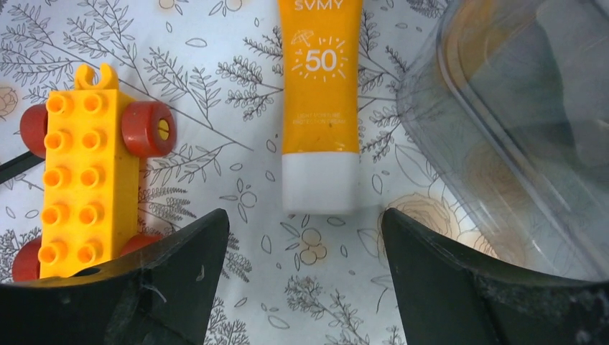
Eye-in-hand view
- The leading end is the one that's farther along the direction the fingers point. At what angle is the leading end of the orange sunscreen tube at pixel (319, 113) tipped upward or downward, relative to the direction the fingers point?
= up by 35°
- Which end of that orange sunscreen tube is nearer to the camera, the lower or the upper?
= lower
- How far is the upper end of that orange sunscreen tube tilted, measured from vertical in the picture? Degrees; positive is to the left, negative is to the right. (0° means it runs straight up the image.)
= -1
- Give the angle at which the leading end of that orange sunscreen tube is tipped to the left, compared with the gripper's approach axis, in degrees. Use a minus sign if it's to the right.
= -2
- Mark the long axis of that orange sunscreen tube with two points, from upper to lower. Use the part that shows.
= (321, 0) and (316, 213)
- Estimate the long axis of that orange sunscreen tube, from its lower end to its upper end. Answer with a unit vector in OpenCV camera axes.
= (0.03, -0.99, 0.10)
